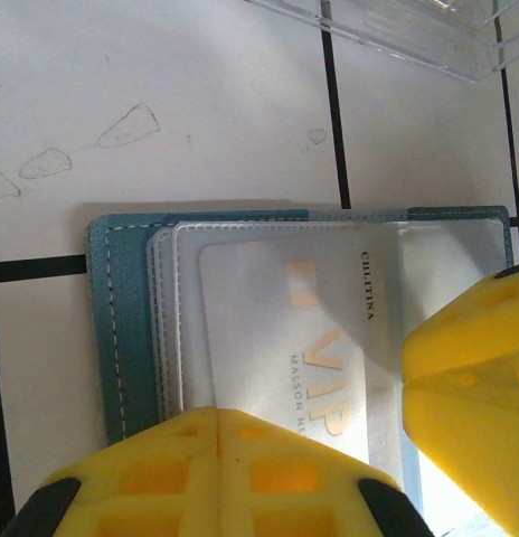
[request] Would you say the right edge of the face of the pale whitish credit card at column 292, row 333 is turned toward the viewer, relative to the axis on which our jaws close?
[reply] No.
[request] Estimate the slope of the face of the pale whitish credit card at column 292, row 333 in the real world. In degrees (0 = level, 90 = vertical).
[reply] 2°.
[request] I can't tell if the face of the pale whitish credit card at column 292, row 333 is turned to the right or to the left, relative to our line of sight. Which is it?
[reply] Right.
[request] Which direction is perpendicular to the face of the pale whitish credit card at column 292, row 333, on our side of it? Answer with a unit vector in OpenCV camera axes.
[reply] [0.56, -0.07, -0.82]
